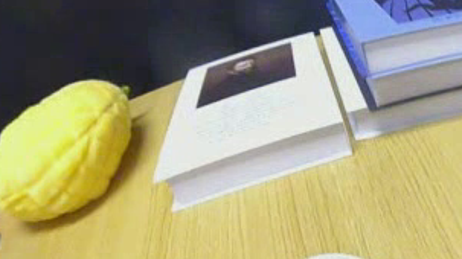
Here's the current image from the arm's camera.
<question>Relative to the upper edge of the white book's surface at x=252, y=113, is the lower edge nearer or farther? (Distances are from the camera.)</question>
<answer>nearer</answer>
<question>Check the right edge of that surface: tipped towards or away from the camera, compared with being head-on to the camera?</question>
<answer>towards</answer>
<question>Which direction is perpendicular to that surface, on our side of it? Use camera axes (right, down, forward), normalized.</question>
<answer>x=-0.37, y=-0.82, z=-0.44</answer>
